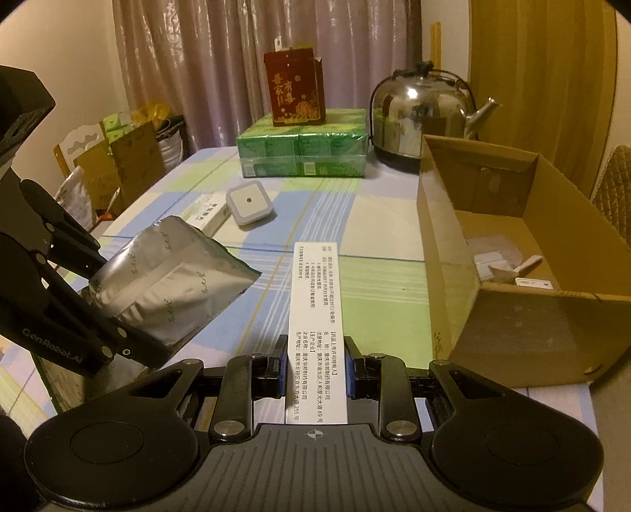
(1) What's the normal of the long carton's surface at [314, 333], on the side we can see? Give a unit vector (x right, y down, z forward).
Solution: [-0.02, -0.70, -0.71]
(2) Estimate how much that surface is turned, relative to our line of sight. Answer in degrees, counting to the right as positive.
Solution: -1
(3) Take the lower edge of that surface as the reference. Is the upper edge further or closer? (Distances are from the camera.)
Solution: further
